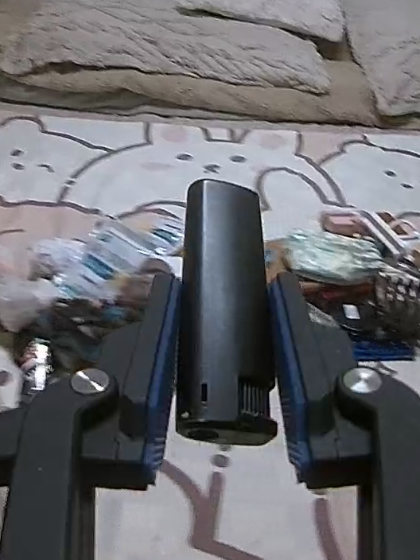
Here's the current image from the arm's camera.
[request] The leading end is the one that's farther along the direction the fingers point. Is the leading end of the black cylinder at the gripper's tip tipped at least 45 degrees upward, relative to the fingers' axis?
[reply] no
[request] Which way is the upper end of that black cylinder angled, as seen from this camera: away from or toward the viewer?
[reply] away
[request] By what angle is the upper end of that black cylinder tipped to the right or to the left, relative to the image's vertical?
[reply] 1 degree right
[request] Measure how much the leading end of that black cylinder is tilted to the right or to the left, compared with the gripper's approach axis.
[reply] 1 degree right
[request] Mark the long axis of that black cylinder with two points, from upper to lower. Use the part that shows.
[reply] x=226, y=180 and x=221, y=444
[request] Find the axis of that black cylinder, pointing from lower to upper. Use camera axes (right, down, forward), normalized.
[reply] (0.03, -0.81, 0.59)
